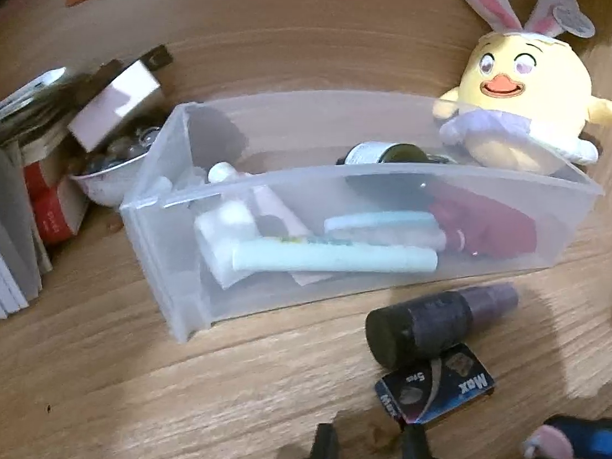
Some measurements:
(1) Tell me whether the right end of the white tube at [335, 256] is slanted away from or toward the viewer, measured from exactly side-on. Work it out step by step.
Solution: Ends: right [437, 262]; left [232, 256]
Axis, left to right (right, down, forward): x=0.94, y=0.06, z=0.32
Result: Away
